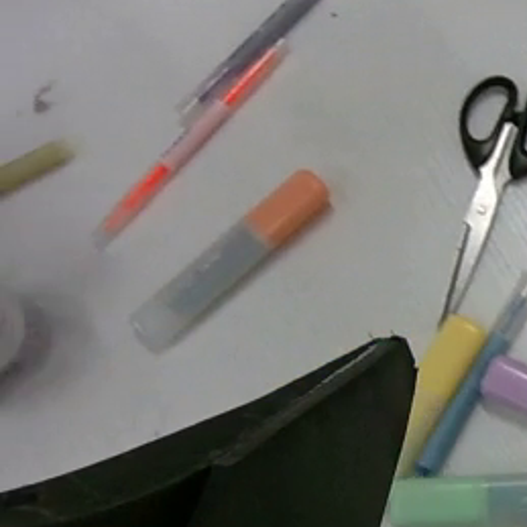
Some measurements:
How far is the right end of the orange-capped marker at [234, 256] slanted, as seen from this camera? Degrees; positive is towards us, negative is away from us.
6
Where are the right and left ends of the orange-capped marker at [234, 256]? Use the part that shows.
[320, 180] and [139, 339]
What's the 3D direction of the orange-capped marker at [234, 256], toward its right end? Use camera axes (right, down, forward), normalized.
(0.72, -0.69, -0.08)
